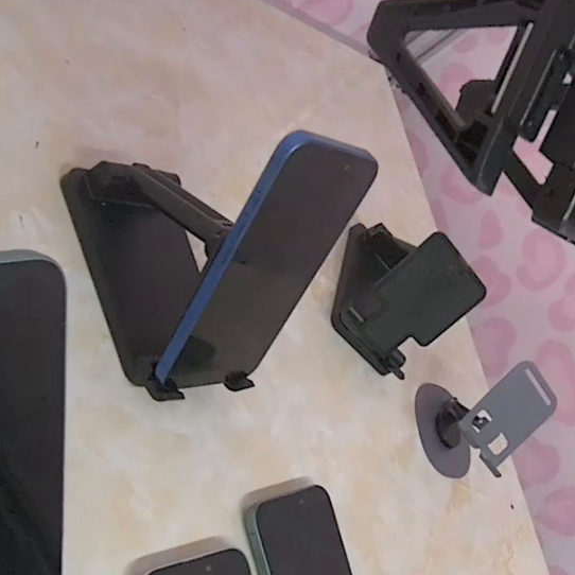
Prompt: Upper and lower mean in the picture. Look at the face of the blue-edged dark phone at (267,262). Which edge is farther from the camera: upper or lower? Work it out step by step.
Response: Normal (right, down, forward): [0.58, 0.66, -0.48]
Result: Lower.

